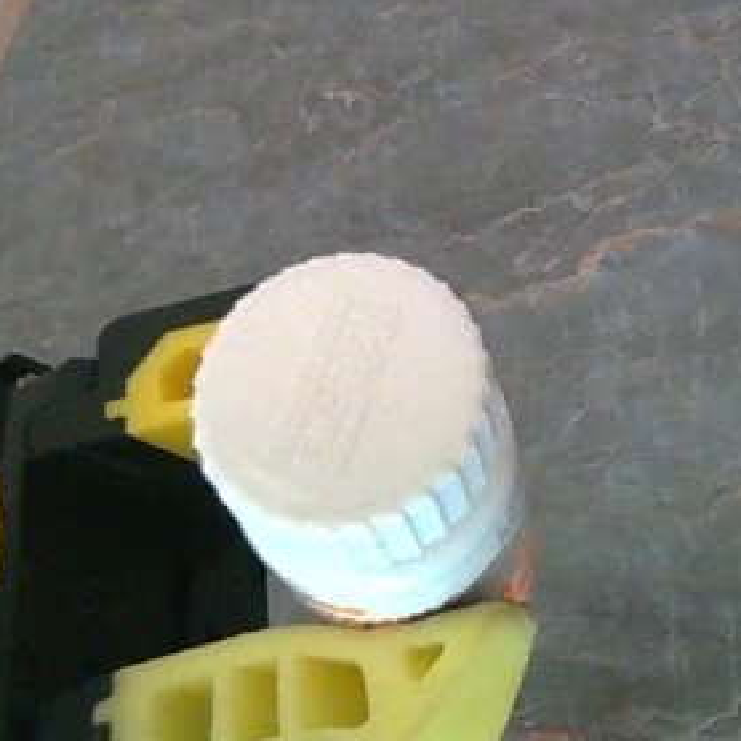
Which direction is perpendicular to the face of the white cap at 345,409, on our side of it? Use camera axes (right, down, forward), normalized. (-0.17, -0.41, -0.89)
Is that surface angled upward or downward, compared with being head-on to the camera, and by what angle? 23 degrees up.
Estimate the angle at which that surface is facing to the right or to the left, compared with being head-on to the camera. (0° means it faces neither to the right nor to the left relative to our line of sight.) 12 degrees left.
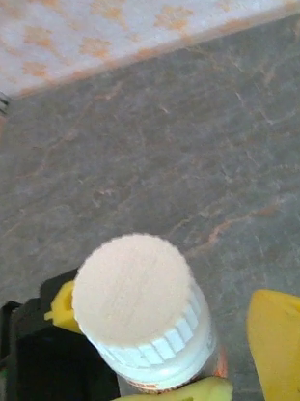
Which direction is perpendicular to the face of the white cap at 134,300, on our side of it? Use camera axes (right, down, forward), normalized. (-0.24, -0.60, -0.76)
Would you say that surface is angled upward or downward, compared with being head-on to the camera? Up.
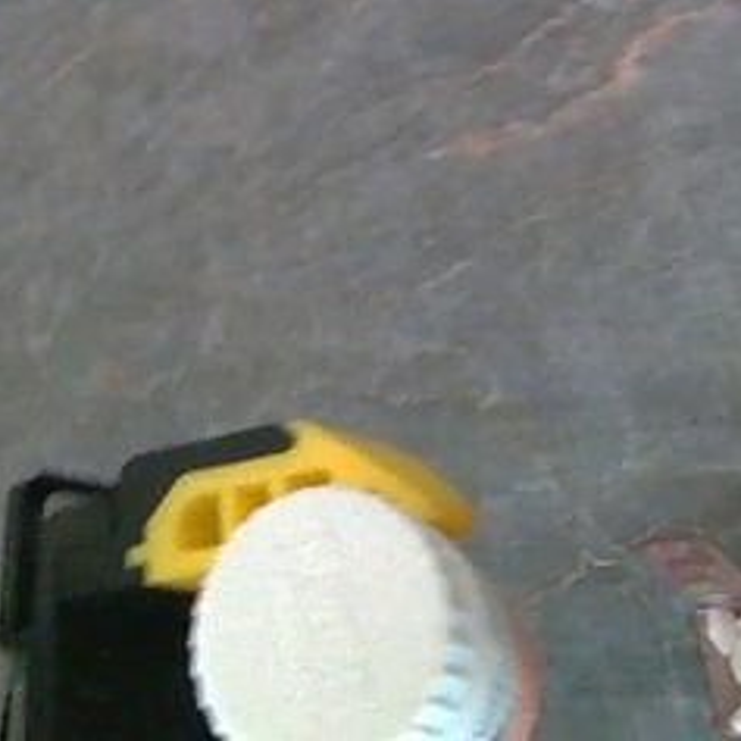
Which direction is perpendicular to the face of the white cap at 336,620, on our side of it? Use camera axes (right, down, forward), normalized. (-0.23, -0.31, -0.92)
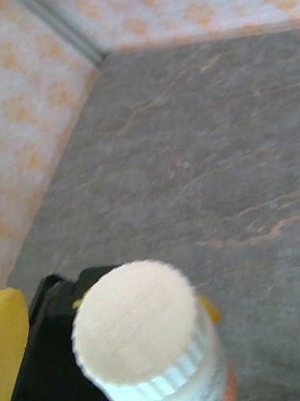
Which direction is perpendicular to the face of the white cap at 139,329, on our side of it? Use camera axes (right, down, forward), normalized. (-0.27, -0.63, -0.73)
